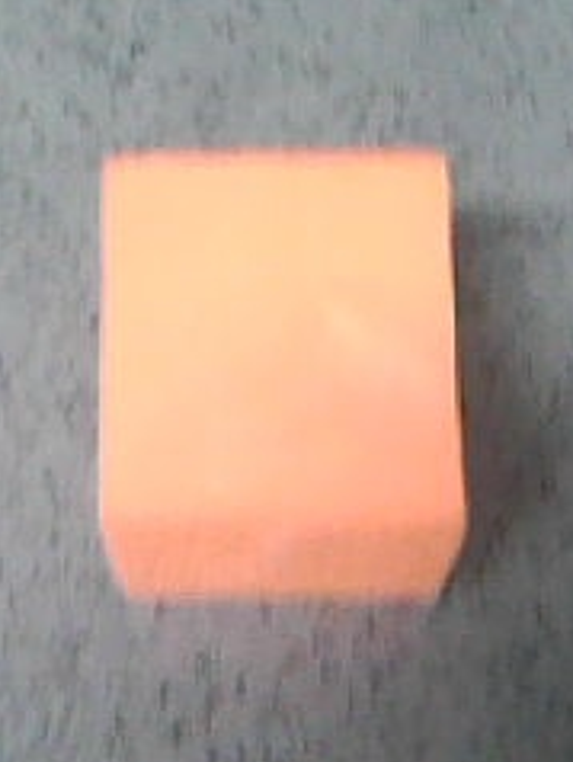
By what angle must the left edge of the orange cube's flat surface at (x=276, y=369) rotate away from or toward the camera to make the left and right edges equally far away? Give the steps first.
Normal (right, down, forward): (0.02, -0.33, -0.94)
Result: turn it away from the camera by 1 degree
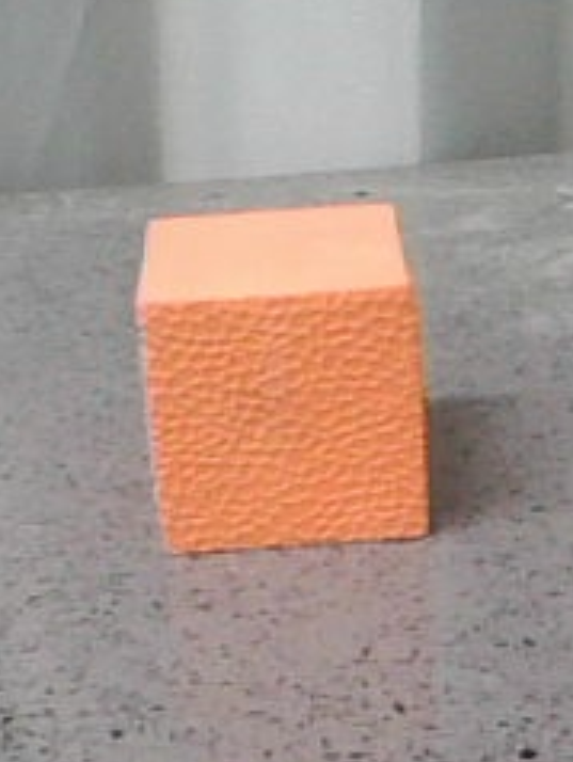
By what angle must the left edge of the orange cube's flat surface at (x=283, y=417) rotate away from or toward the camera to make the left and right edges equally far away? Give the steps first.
Normal (right, down, forward): (0.01, 0.39, -0.92)
Result: 0 degrees
